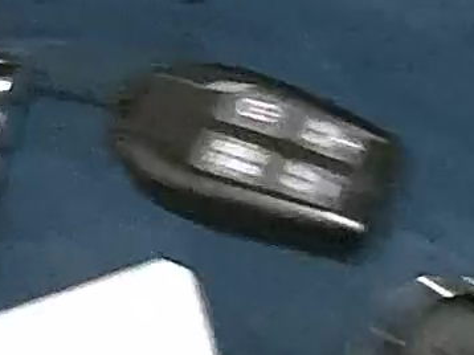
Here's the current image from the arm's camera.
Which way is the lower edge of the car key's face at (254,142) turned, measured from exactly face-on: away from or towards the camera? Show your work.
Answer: Normal (right, down, forward): [-0.15, -0.45, -0.88]
Result: towards the camera
